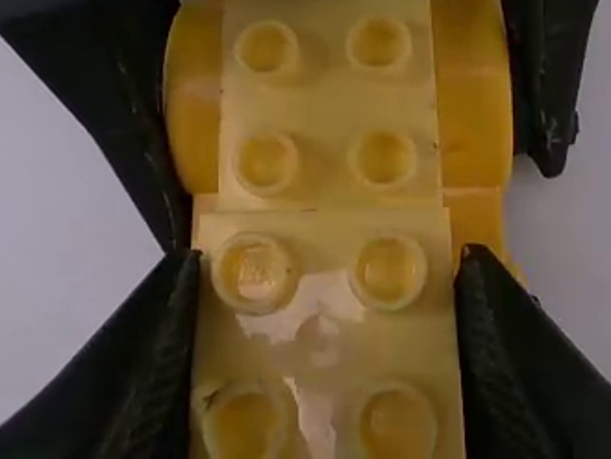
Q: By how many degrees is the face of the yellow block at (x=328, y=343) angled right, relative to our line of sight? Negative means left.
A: -7
